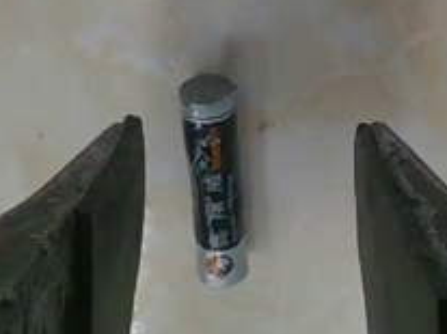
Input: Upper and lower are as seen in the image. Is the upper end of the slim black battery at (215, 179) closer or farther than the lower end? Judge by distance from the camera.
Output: closer
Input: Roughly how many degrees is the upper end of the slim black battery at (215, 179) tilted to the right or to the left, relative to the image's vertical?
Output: to the left by 4°
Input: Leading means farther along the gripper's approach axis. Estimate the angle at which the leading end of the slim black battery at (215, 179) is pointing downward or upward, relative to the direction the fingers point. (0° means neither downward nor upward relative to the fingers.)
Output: upward by 69°
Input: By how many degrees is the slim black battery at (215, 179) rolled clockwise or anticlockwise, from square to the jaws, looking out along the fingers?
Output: anticlockwise by 3°
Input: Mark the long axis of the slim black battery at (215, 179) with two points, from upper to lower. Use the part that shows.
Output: (206, 74) and (223, 287)
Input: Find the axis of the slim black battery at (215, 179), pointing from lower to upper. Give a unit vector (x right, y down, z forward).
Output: x=-0.06, y=-0.79, z=-0.62
